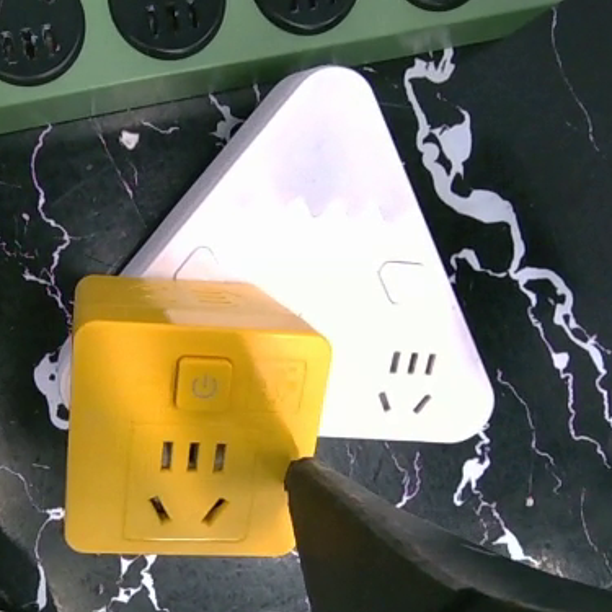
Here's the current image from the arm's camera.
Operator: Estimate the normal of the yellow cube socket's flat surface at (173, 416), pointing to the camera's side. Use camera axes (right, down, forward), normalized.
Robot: x=0.32, y=0.21, z=-0.92
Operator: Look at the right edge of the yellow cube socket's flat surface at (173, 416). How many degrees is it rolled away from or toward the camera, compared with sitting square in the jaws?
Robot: 4 deg away from the camera
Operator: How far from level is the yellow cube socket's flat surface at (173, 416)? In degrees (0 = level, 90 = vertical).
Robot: 11 deg
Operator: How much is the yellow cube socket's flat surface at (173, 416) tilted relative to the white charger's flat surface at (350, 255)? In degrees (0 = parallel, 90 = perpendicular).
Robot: 1 deg
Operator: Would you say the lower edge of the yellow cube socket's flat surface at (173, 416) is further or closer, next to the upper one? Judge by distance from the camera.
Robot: further
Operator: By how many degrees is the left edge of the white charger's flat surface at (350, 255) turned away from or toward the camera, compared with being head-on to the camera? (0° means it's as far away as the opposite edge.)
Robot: 23 deg toward the camera
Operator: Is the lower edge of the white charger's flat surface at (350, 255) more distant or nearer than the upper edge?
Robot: more distant
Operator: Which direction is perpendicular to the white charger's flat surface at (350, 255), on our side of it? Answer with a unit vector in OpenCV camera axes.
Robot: x=0.32, y=0.20, z=-0.92
